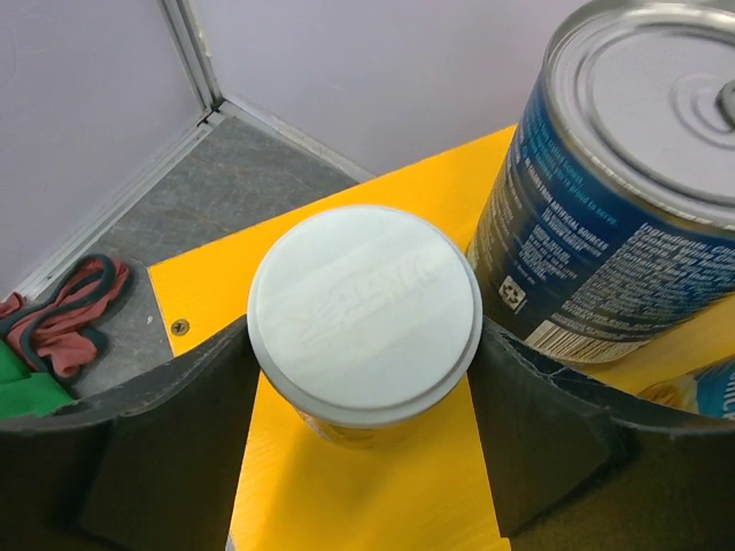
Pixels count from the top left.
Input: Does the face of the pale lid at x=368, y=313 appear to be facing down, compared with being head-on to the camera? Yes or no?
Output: No.
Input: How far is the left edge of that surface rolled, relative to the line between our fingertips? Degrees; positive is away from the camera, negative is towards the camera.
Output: -1
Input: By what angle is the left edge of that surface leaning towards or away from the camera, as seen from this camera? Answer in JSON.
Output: {"direction": "towards", "degrees": 1}
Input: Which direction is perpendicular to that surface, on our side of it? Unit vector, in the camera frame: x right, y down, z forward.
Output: (0.02, -0.44, -0.90)
